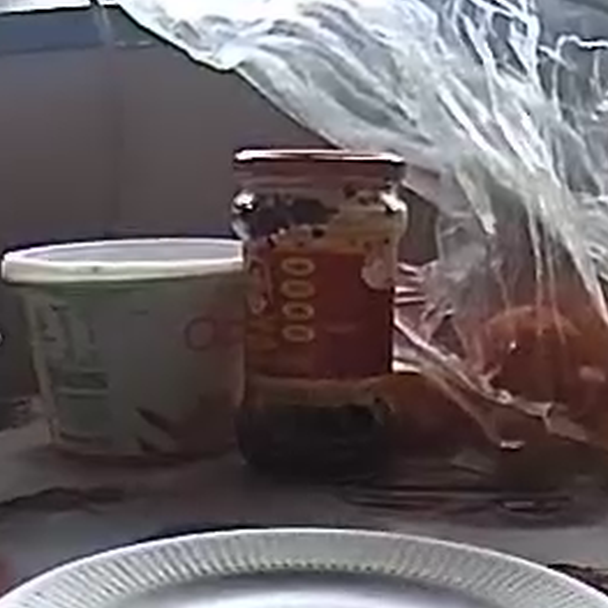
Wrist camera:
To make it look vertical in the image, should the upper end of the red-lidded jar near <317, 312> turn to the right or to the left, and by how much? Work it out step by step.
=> Ends: upper <320, 150>; lower <312, 477>
Result: turn it left by 1°
